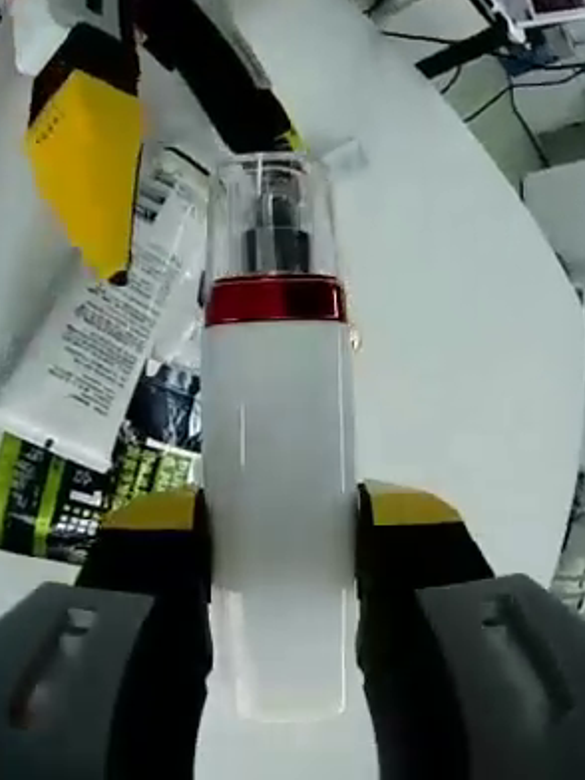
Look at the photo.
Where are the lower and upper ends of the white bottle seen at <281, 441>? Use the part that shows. <293, 720> and <271, 154>
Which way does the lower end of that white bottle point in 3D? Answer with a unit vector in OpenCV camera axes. x=0.04, y=1.00, z=0.06
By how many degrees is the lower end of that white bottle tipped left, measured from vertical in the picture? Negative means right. -2
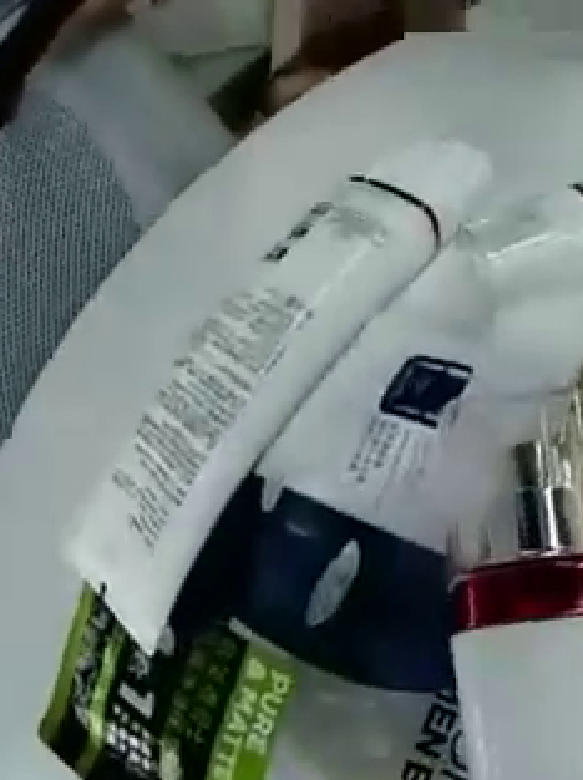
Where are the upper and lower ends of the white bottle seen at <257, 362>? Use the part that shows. <472, 144> and <110, 631>
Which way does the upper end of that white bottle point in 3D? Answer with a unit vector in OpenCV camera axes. x=0.59, y=-0.81, z=0.08
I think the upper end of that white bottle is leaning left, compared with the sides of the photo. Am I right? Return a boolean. False
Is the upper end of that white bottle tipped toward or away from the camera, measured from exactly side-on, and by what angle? Away by 6°.
